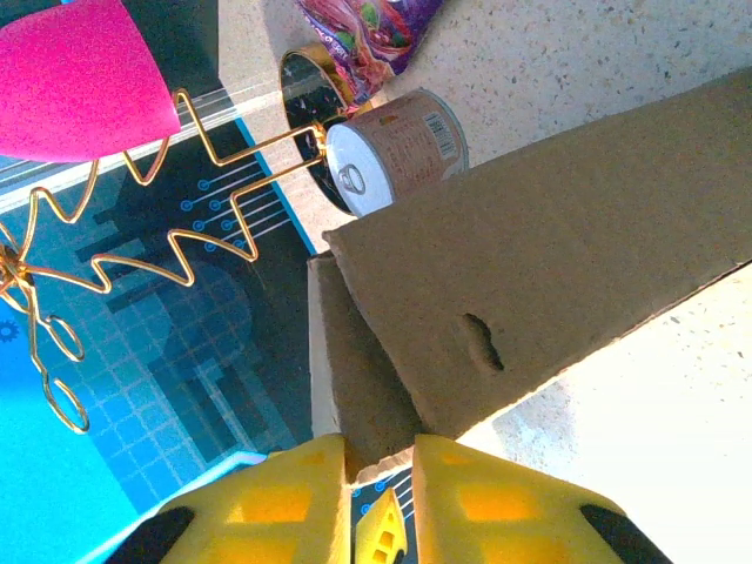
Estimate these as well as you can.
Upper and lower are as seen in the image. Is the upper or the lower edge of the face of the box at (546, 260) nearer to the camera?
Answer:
lower
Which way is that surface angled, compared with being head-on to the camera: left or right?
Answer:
right
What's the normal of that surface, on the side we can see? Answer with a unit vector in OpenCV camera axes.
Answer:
x=0.10, y=-0.41, z=-0.91
